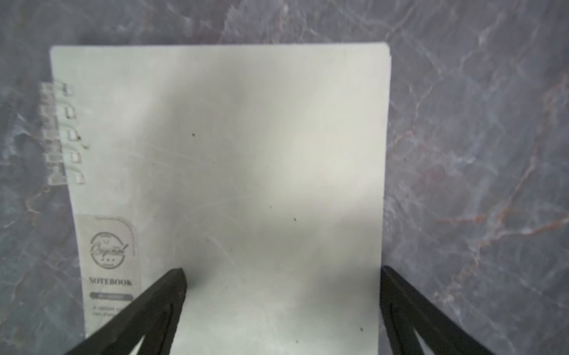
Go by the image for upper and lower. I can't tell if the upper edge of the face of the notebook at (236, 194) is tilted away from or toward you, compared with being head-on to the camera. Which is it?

Toward

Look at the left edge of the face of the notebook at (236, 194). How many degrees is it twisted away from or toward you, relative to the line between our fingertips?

3 degrees away

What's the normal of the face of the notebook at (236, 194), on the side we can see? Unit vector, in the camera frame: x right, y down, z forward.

(-0.03, 0.09, -1.00)

